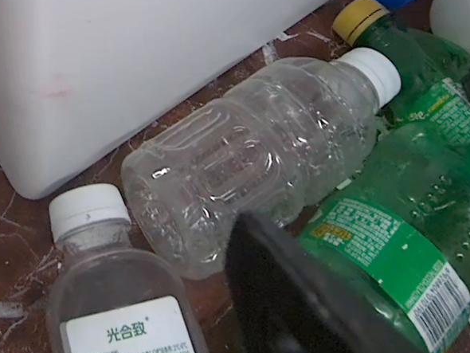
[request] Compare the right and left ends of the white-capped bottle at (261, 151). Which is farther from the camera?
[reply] The right end.
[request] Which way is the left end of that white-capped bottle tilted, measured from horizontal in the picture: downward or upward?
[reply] Downward.
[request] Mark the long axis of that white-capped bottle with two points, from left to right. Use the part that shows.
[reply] (140, 226) and (395, 67)
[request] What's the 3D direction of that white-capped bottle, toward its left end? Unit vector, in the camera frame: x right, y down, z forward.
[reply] (-0.73, 0.48, -0.47)
